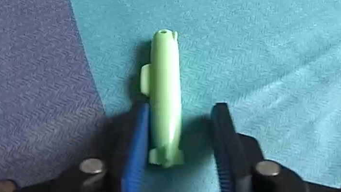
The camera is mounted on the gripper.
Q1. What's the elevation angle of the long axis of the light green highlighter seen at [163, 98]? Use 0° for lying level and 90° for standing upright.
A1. 3 degrees

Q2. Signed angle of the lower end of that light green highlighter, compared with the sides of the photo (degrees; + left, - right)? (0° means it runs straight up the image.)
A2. -2

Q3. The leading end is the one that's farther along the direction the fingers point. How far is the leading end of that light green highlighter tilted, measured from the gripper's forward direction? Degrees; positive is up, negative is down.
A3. 40

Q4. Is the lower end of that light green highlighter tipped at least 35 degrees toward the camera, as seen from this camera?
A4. no

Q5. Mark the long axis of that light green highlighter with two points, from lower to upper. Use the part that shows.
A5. [167, 167] and [161, 29]

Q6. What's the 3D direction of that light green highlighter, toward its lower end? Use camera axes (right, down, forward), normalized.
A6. x=0.05, y=0.92, z=-0.40

